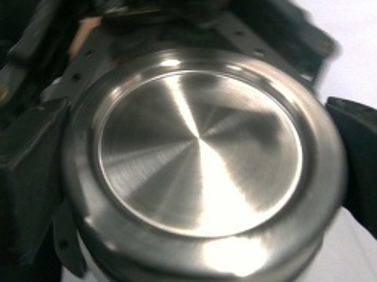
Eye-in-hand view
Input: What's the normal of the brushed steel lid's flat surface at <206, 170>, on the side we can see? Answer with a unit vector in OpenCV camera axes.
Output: [0.07, -0.42, -0.91]
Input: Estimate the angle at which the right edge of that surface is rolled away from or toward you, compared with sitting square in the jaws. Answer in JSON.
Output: {"direction": "none", "degrees": 0}
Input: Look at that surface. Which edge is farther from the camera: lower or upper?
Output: upper
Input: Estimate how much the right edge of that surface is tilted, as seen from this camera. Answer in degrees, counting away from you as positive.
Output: 7
